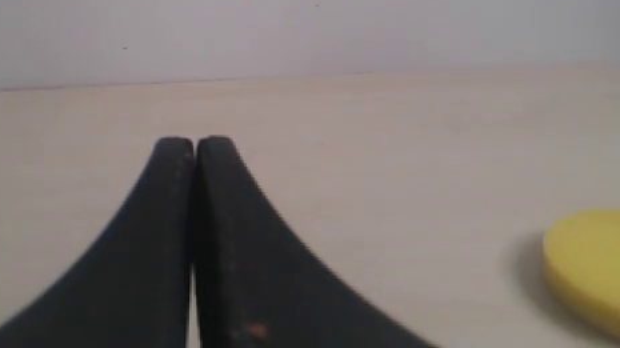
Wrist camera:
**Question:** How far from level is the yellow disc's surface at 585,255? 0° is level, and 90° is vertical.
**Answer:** 1 degree

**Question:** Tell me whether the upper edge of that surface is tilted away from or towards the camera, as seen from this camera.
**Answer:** away

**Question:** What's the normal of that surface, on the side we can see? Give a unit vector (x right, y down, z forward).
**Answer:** (-0.01, -0.85, -0.53)

